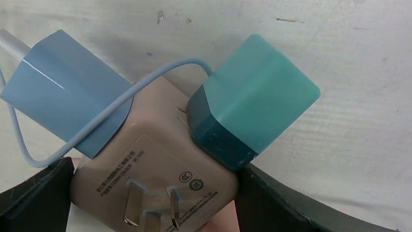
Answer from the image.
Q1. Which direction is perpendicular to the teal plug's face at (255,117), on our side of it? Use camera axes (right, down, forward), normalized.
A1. [0.11, 0.37, -0.92]

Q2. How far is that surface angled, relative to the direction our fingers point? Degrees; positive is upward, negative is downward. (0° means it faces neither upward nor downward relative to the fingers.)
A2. 26

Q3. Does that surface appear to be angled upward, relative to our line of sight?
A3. no

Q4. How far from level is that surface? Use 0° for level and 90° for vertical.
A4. 9°

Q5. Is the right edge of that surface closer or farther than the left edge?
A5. farther

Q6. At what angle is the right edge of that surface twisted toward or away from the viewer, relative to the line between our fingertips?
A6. toward the viewer by 2°

